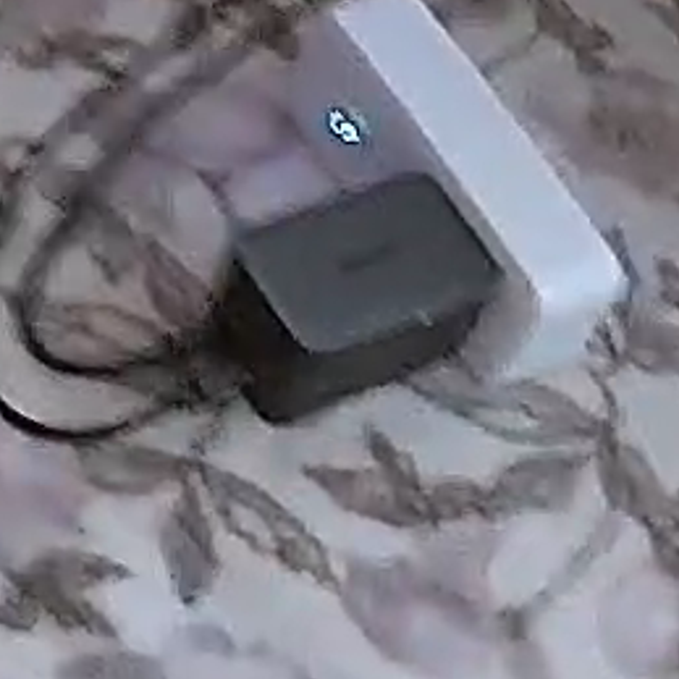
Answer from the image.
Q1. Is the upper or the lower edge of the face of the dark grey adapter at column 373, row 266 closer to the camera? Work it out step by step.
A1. Normal (right, down, forward): [0.27, -0.53, -0.81]
Result: lower

